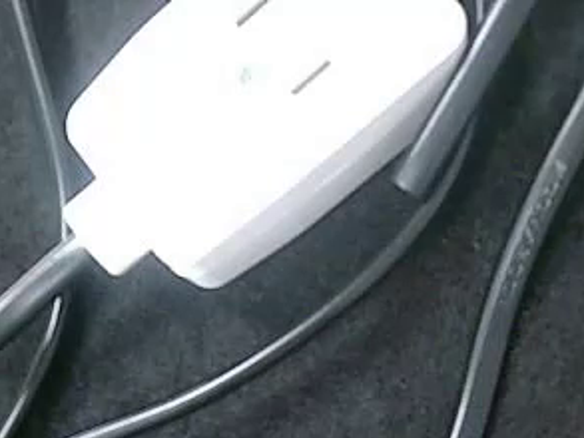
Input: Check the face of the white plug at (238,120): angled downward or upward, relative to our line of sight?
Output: Up.
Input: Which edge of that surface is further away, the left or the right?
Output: Left.
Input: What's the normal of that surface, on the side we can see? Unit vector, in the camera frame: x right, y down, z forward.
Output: x=-0.16, y=-0.23, z=-0.96
